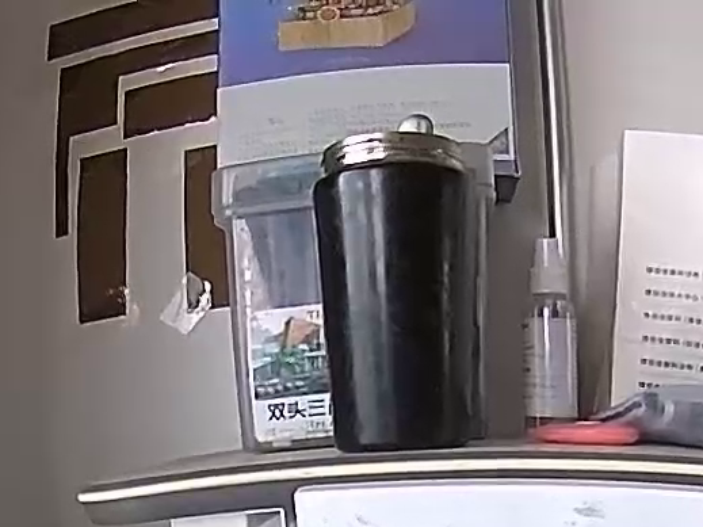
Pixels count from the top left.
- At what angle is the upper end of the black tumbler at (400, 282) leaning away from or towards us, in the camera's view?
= 6° away from us
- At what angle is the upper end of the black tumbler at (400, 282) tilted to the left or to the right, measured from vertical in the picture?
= 5° to the left
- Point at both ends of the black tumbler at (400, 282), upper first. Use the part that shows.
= (387, 118) and (413, 450)
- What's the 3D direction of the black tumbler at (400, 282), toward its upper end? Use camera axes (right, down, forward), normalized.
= x=-0.09, y=-0.99, z=0.12
